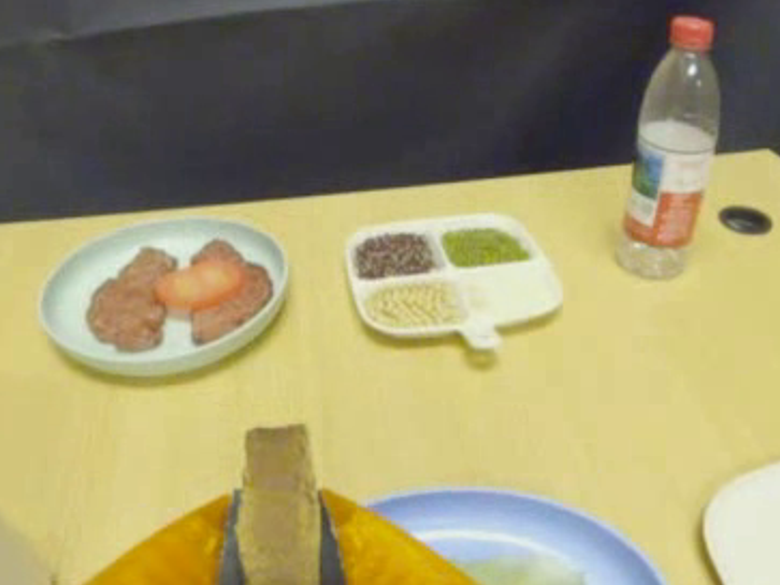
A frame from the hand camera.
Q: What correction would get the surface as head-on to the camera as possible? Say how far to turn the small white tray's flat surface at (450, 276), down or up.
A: turn it down by 54°
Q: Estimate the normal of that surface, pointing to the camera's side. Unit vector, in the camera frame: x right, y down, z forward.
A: [-0.01, -0.79, -0.61]
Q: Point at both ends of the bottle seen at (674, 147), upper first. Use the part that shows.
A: (687, 15) and (650, 277)
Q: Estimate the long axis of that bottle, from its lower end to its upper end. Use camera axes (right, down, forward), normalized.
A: [0.02, -0.86, -0.51]
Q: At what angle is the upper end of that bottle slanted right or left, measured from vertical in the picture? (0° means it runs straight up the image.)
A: right by 8°
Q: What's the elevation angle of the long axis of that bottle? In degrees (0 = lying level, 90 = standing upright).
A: 83°
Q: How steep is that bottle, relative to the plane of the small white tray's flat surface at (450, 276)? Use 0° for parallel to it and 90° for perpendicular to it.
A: 82°
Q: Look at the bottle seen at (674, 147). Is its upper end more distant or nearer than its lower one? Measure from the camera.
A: nearer
